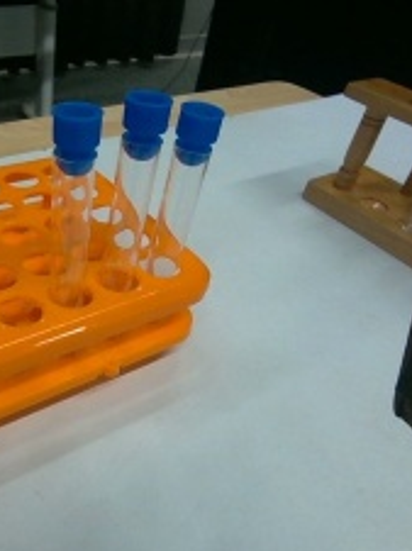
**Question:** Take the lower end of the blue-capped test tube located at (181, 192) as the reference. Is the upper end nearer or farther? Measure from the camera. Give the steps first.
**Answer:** Ends: upper (207, 102); lower (158, 276)
Axis, lower to upper (right, down, forward): (0.27, -0.77, -0.58)
Result: nearer

